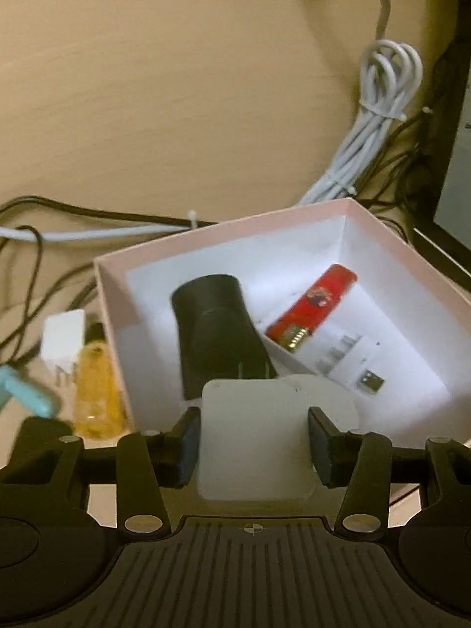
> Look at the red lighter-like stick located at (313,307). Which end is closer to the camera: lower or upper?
Lower
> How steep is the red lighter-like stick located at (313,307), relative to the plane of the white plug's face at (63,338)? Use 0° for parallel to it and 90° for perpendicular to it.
7°
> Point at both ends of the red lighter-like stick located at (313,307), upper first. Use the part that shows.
(348,266) and (278,347)
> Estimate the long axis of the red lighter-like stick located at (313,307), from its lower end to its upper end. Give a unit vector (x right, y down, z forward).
x=0.66, y=-0.66, z=0.36
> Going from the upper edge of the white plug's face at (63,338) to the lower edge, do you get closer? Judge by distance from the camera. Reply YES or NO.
YES
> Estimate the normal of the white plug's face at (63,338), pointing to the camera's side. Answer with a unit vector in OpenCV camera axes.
x=-0.03, y=-0.63, z=-0.77
